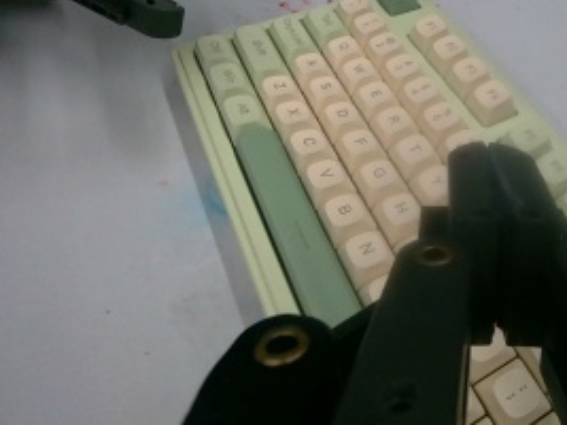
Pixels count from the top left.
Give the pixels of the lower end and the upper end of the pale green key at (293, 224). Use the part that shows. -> (339, 322) and (248, 125)
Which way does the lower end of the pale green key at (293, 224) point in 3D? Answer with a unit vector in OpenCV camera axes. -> [0.33, 0.75, -0.57]
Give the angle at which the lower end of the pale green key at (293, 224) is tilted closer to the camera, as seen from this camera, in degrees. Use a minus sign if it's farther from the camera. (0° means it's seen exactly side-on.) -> 35
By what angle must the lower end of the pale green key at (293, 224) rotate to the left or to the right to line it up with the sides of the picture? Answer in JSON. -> {"turn": "left", "degrees": 25}
